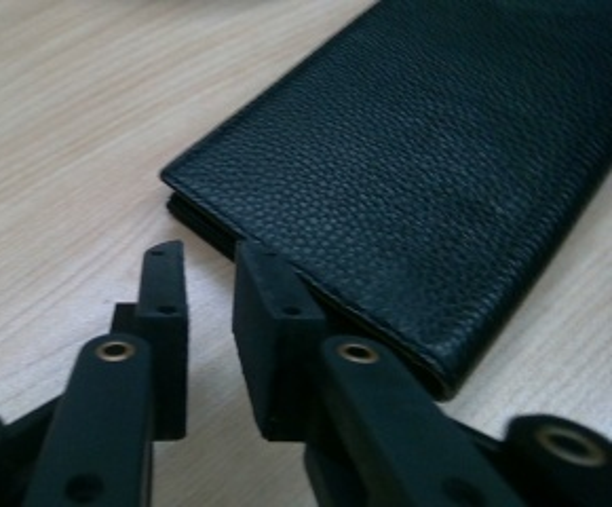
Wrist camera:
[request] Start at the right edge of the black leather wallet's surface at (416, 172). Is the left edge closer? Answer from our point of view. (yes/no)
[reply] Yes.
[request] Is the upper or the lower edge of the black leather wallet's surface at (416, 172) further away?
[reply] The upper edge.
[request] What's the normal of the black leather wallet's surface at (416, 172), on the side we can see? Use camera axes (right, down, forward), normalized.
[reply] (0.17, -0.53, -0.83)
